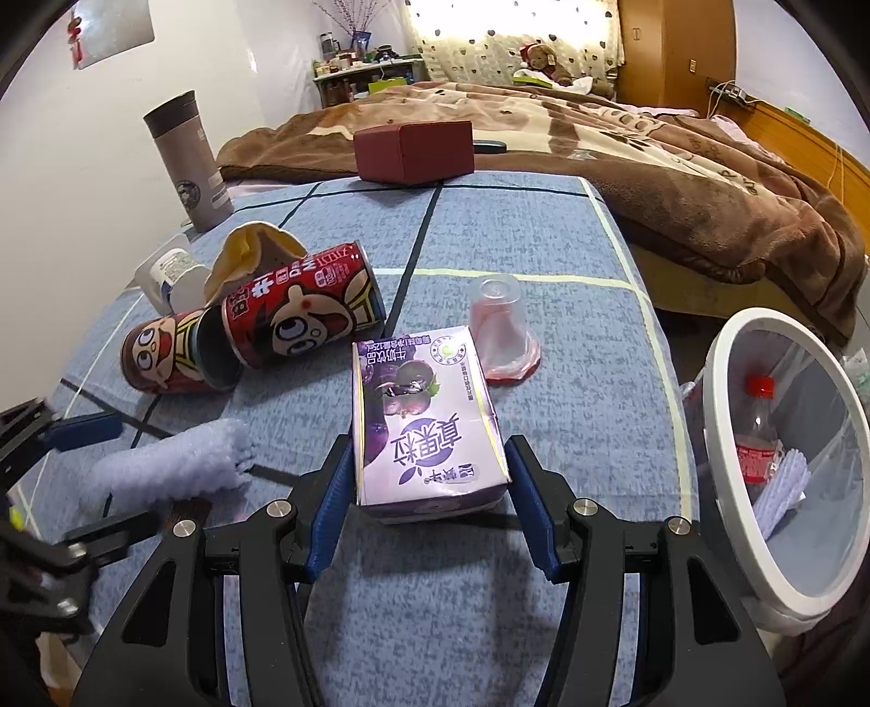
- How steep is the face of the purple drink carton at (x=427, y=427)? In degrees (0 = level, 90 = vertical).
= 3°
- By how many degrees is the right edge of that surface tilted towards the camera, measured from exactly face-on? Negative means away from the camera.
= 4
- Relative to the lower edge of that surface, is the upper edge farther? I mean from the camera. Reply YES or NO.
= YES
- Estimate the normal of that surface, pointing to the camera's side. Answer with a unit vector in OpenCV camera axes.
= x=-0.04, y=-0.62, z=-0.78
